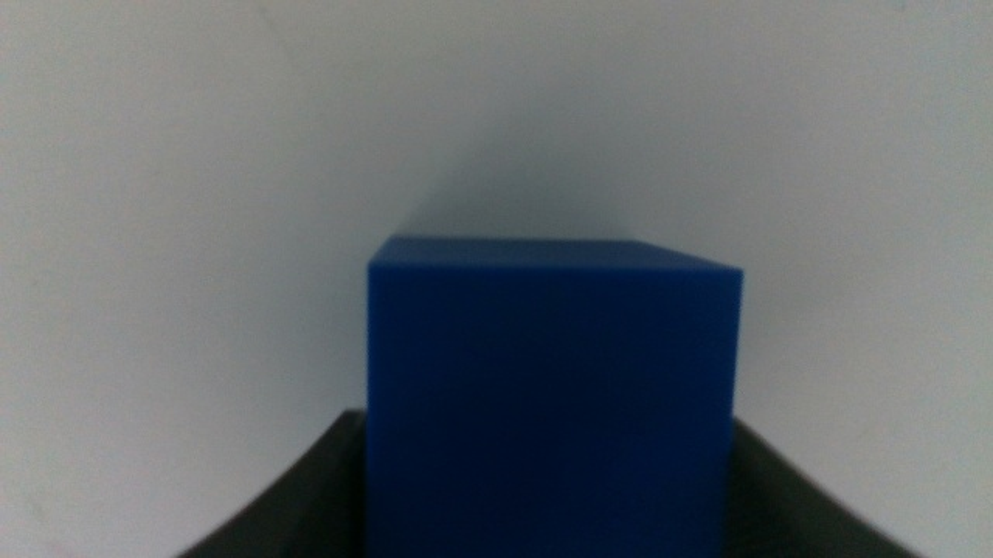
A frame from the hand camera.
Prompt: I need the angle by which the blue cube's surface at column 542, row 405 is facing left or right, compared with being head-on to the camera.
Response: 7 degrees right

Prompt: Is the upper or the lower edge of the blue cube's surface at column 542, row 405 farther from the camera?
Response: the lower edge

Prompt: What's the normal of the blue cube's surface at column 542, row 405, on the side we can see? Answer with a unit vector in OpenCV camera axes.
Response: x=0.05, y=0.10, z=-0.99

